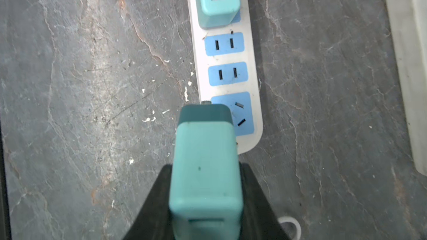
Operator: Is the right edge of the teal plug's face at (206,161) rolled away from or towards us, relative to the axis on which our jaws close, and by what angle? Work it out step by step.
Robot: Normal (right, down, forward): [0.00, -0.61, -0.79]
Line between the fingertips: [1.00, -0.01, 0.05]
Result: 2° towards.
